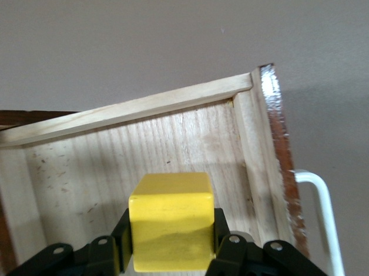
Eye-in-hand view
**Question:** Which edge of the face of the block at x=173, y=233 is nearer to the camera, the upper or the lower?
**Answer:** Upper.

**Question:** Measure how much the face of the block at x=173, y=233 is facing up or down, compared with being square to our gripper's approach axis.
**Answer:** 3° up.

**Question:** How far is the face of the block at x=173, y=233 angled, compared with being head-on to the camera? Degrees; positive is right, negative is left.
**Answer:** -5

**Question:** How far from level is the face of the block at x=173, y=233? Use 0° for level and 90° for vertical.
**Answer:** 9°.

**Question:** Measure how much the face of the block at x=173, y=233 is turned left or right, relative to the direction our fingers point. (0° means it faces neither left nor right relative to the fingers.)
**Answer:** 1° left.

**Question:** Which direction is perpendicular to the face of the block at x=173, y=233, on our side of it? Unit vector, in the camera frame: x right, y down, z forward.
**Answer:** [-0.04, 0.07, -1.00]

